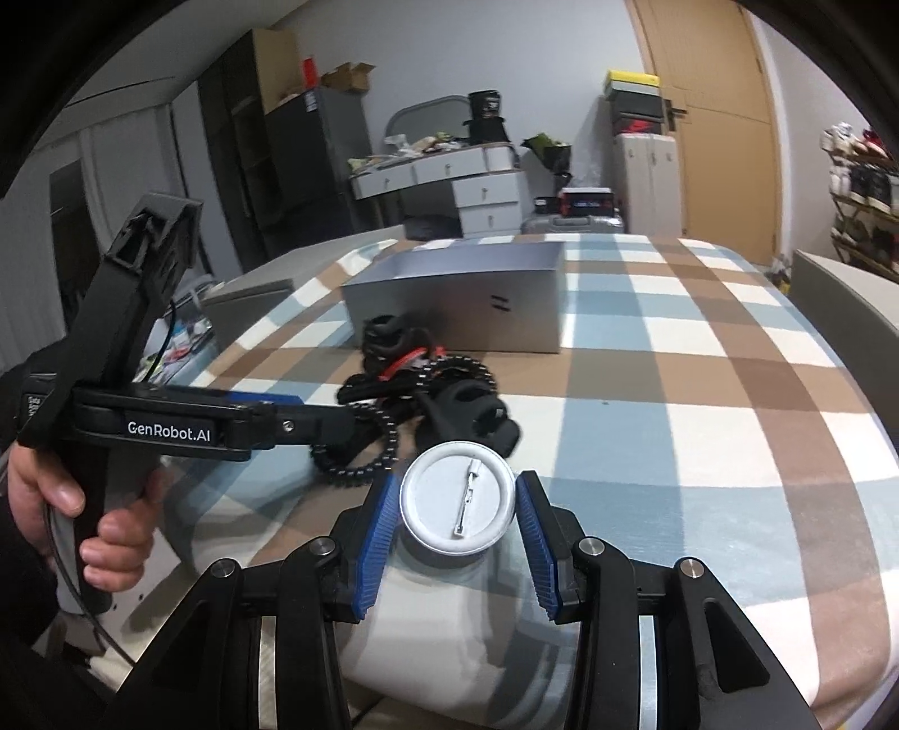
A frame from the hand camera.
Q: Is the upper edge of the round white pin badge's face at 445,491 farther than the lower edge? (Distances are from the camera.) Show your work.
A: Normal (right, down, forward): x=-0.16, y=-0.59, z=-0.79
Result: yes
